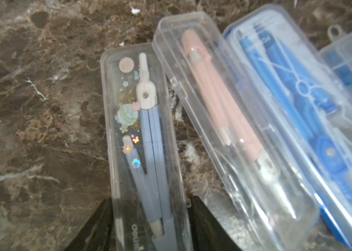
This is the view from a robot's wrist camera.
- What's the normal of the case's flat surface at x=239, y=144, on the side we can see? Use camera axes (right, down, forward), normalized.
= [0.14, -0.15, -0.98]
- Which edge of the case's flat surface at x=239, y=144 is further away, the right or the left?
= the right edge
